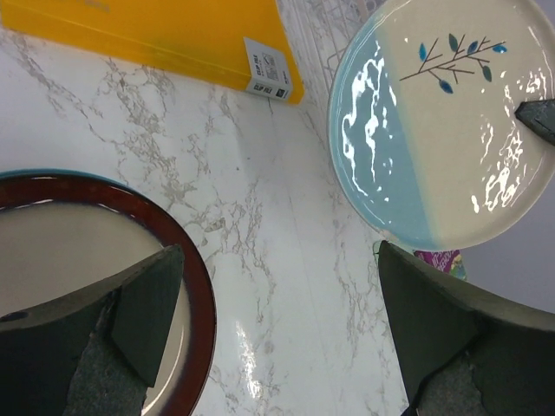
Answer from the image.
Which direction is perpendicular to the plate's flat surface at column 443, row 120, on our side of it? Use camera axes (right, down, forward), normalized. (0.16, 0.15, -0.98)
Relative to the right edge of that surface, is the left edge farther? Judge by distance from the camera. no
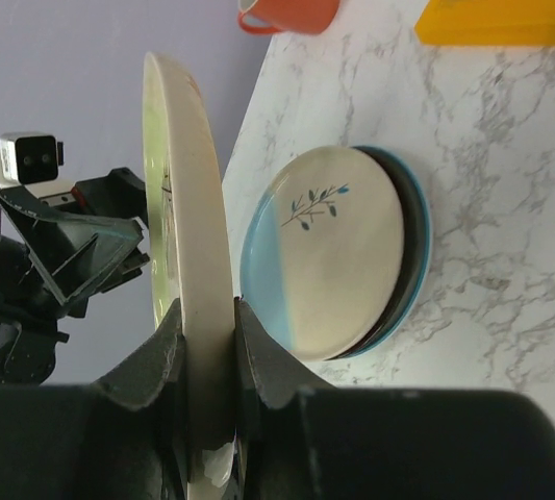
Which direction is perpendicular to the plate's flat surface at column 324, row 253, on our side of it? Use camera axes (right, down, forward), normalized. (-0.76, -0.18, -0.62)
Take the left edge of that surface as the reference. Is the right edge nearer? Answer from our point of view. yes
